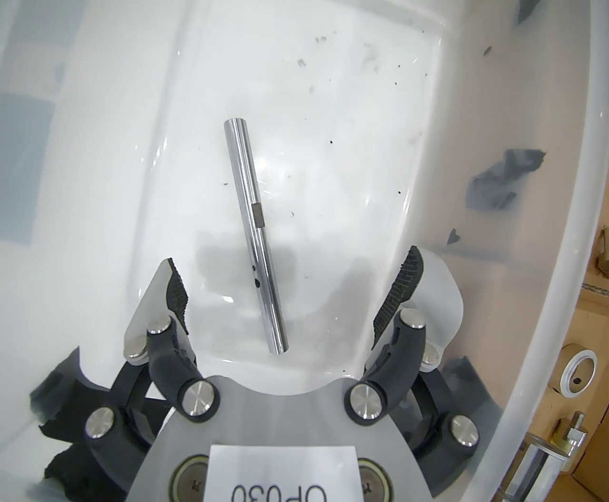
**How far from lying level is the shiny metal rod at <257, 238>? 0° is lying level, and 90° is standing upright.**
0 degrees

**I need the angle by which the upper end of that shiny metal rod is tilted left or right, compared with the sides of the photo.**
left by 11 degrees

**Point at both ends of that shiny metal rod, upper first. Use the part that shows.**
<232, 118> and <279, 354>

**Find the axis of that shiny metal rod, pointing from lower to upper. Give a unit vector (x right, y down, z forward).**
(-0.17, -0.98, -0.14)

